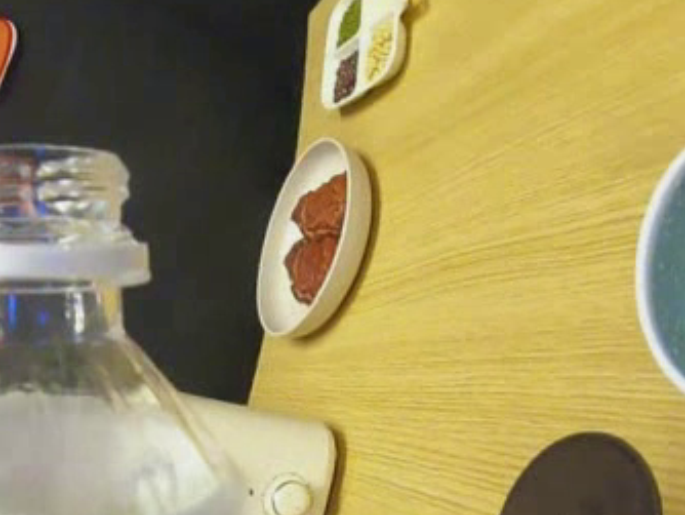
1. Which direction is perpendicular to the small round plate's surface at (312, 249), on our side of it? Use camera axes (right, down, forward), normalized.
[-0.87, -0.36, -0.35]
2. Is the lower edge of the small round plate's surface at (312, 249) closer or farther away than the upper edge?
Closer.
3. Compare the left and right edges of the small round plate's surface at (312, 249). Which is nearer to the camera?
The right edge.
